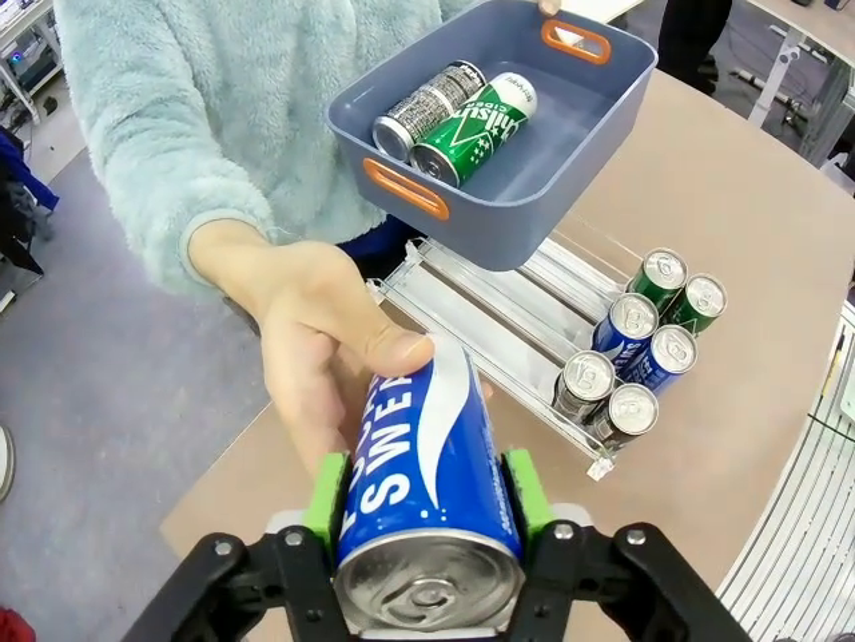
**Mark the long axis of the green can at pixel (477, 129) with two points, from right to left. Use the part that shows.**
(528, 82) and (426, 178)

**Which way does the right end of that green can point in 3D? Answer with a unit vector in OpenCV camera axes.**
(0.64, -0.73, 0.24)

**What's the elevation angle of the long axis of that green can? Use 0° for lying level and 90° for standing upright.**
2 deg

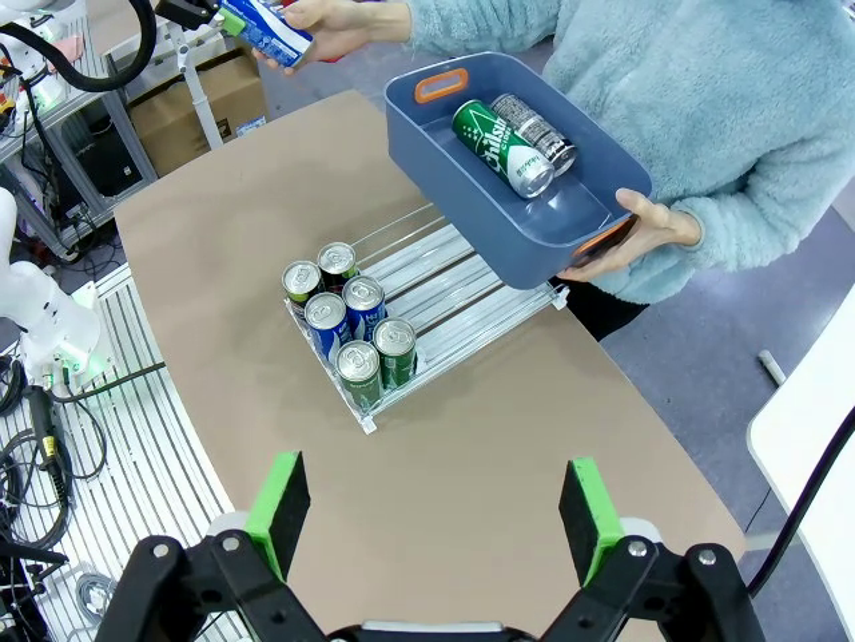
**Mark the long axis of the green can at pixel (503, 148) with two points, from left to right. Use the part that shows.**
(457, 110) and (547, 187)

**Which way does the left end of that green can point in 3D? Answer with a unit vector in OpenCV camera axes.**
(-0.61, -0.73, 0.31)

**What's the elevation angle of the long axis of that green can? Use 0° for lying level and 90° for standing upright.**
1 deg

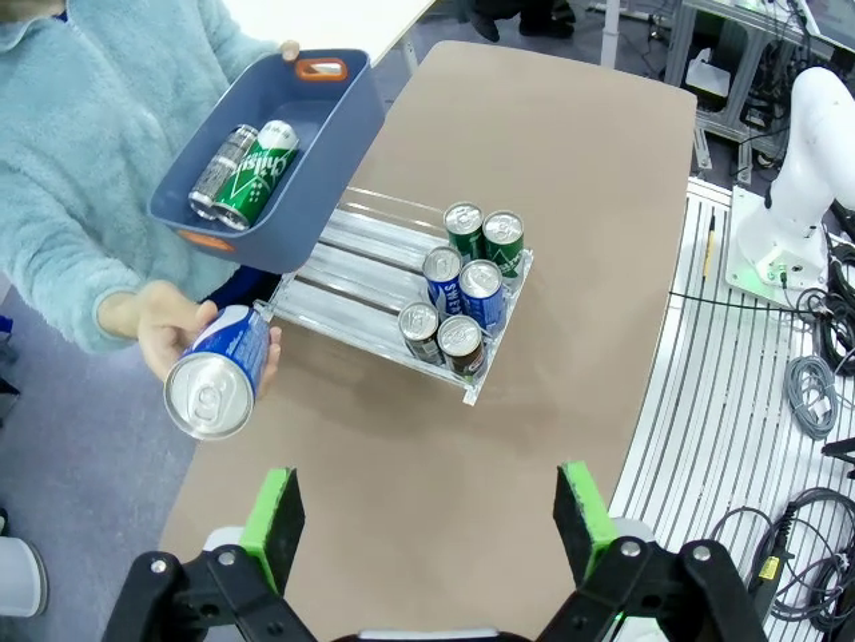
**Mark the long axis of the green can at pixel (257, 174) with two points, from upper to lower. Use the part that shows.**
(289, 124) and (228, 225)

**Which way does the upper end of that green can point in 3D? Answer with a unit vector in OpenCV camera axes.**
(0.34, -0.89, 0.30)

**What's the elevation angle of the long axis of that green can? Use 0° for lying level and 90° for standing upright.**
1 deg

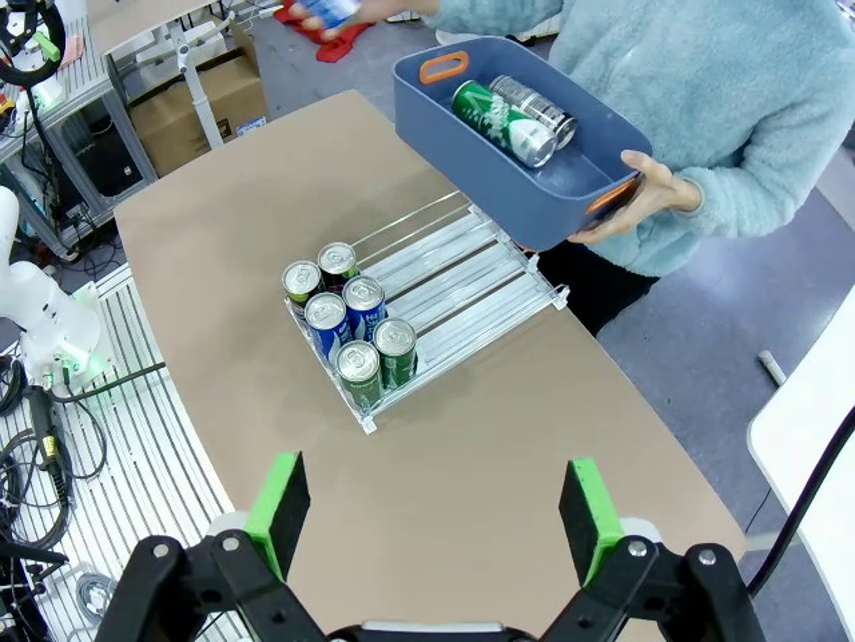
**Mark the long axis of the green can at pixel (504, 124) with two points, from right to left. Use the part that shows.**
(551, 157) and (455, 92)

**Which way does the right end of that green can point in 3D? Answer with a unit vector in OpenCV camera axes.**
(0.69, 0.66, -0.29)

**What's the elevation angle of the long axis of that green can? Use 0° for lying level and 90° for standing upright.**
0 deg

